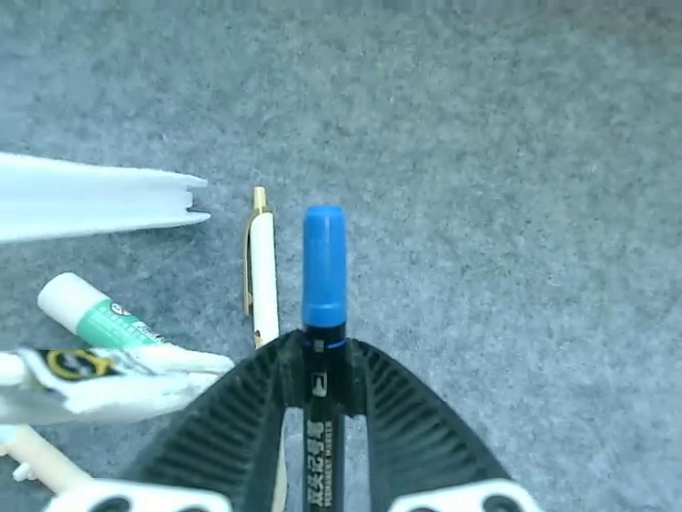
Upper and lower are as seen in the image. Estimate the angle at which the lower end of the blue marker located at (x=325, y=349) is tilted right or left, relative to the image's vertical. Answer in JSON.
{"direction": "none", "degrees": 0}
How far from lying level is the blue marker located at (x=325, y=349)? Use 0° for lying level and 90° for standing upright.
21°
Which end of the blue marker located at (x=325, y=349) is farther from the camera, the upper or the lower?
Lower
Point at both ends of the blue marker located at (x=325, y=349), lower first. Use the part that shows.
(x=324, y=511) and (x=325, y=206)
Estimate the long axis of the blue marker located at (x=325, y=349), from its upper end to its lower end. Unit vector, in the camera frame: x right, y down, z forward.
[-0.01, 0.99, 0.15]
